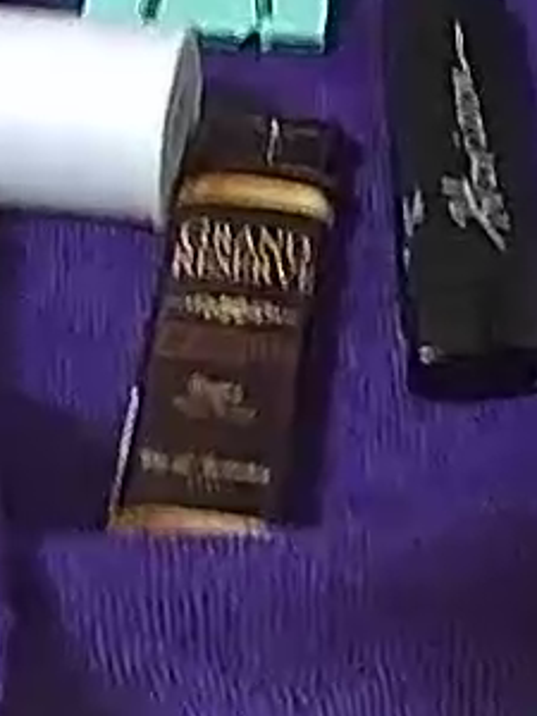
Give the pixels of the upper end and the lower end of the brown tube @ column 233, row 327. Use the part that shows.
column 272, row 112 and column 202, row 544
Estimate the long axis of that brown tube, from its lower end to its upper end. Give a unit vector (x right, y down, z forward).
(0.11, -0.79, 0.61)
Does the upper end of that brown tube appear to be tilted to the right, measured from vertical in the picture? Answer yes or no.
yes
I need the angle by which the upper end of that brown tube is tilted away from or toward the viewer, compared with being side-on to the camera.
away by 39 degrees
